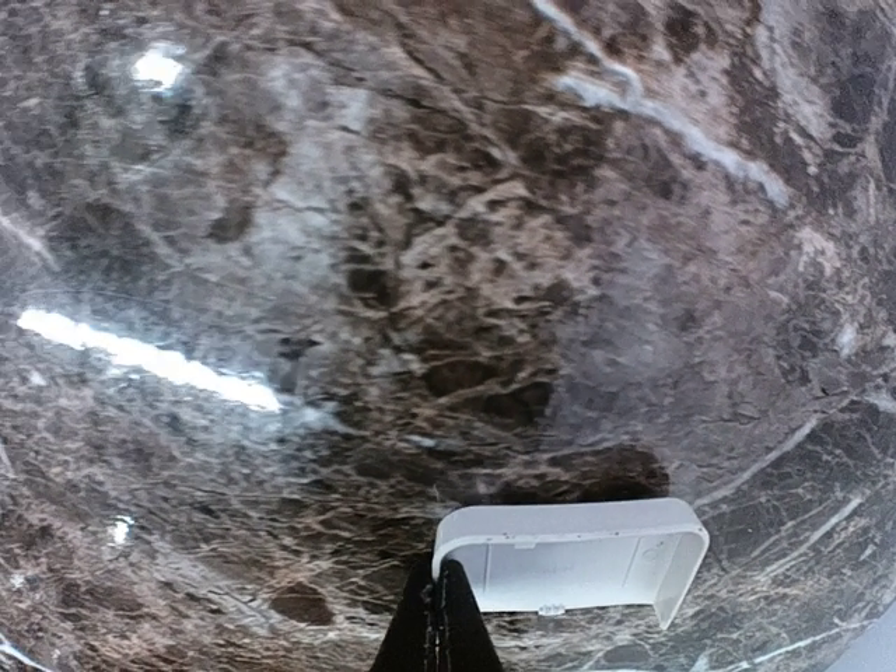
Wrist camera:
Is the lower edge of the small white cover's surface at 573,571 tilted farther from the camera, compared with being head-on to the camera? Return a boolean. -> True
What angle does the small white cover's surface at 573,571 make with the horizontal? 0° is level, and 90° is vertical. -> 3 degrees.
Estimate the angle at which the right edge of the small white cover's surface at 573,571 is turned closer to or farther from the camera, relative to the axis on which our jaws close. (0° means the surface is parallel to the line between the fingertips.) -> 0 degrees.
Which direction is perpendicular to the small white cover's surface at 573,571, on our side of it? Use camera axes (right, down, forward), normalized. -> [0.02, 0.37, -0.93]
